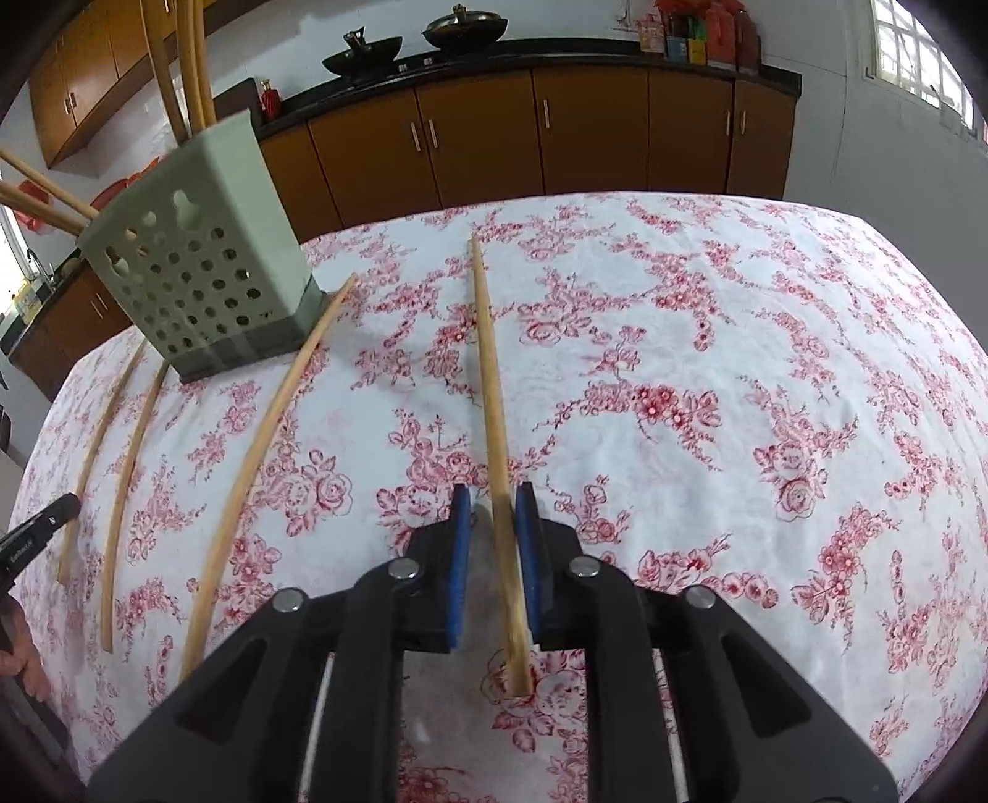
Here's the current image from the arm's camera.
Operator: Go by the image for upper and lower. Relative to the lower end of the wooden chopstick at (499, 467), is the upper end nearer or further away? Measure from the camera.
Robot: Further away.
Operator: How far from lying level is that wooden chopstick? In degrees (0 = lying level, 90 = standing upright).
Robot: 1 deg.
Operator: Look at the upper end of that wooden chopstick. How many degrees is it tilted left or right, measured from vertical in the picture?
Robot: 6 deg left.
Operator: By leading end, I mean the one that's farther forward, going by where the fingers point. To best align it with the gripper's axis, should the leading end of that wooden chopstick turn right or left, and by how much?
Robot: Turn it 5 deg right.
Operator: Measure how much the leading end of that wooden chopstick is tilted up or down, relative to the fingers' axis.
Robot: 35 deg up.
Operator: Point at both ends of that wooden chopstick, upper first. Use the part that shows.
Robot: (475, 235) and (522, 696)
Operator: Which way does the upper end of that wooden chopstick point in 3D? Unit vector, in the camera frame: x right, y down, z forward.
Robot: x=-0.08, y=-0.76, z=0.65
